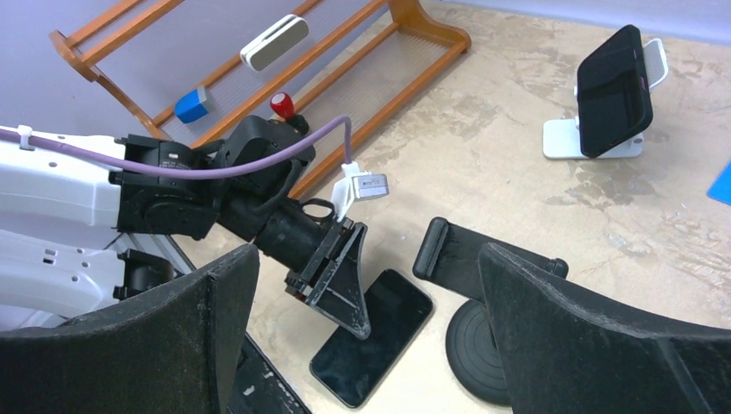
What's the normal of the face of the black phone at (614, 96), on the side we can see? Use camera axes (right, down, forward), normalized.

[-0.91, -0.35, -0.23]

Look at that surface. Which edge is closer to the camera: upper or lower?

the lower edge

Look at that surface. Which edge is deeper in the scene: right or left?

the left edge

